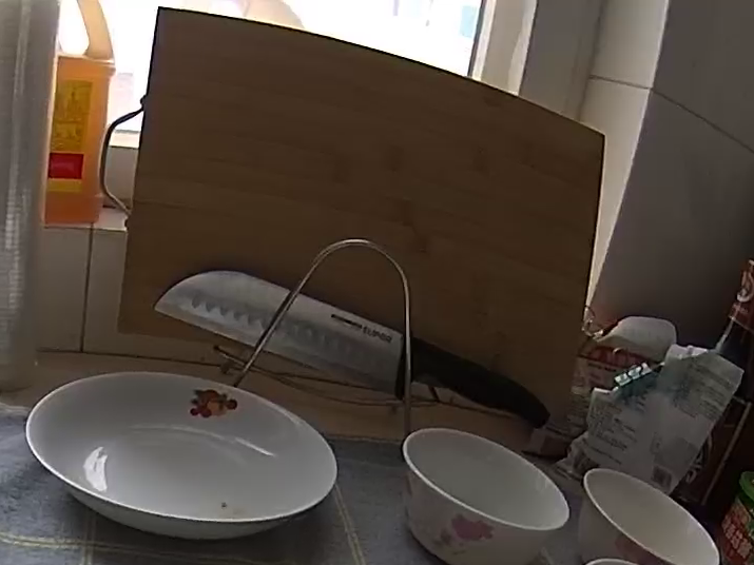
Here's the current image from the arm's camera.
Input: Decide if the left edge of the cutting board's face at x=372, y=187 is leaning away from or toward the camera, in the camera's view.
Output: toward the camera
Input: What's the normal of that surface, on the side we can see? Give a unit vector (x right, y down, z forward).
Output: [0.33, -0.04, -0.94]
